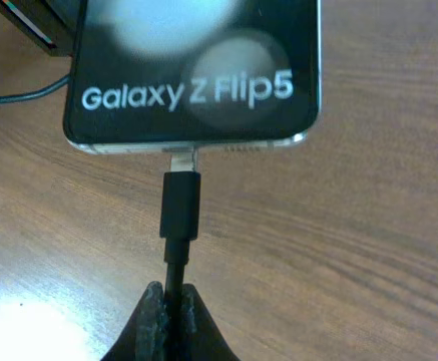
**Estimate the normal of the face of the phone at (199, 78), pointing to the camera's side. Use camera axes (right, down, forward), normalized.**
[-0.15, -0.20, -0.97]

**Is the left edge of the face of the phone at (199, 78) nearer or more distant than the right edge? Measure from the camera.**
More distant.

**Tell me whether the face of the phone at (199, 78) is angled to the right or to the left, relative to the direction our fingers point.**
Left.

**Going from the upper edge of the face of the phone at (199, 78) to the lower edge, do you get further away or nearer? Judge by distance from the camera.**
Nearer.

